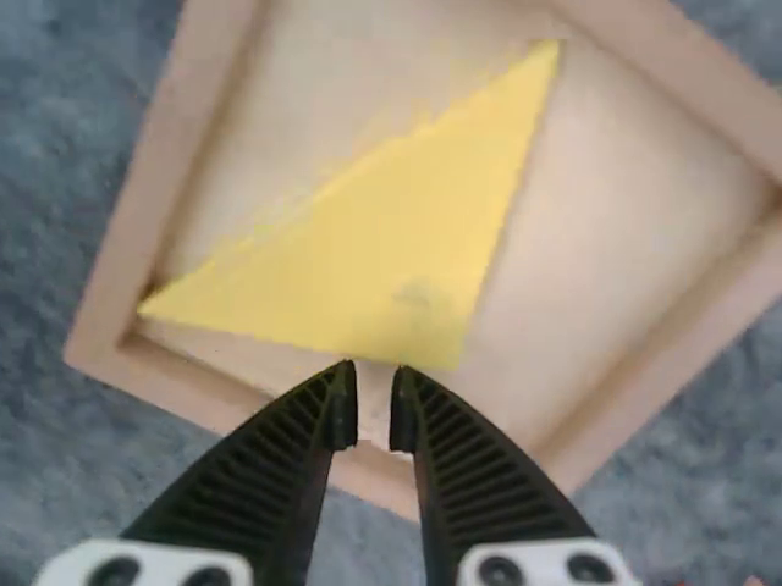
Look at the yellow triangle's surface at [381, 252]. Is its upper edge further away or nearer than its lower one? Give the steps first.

Normal (right, down, forward): x=0.00, y=0.47, z=-0.88
Result: Nearer.

